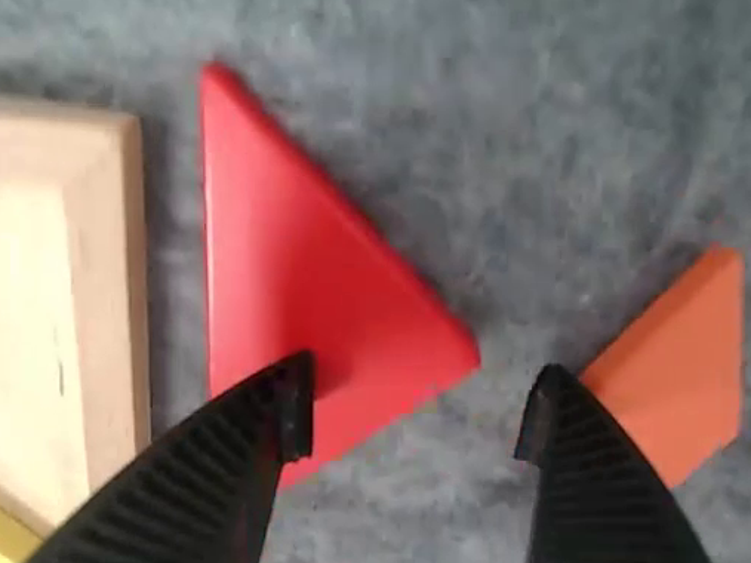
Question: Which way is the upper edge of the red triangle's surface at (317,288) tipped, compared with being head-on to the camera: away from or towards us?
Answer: Towards

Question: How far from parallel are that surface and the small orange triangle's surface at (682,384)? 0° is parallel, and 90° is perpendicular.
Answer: 4°

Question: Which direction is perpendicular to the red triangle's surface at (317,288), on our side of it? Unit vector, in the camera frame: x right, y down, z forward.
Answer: x=-0.02, y=0.52, z=-0.85

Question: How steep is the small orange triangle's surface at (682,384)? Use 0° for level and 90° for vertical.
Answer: 3°

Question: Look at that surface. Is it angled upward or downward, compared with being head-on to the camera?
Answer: Down

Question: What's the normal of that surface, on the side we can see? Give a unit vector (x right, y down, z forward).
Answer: x=0.06, y=0.50, z=-0.86

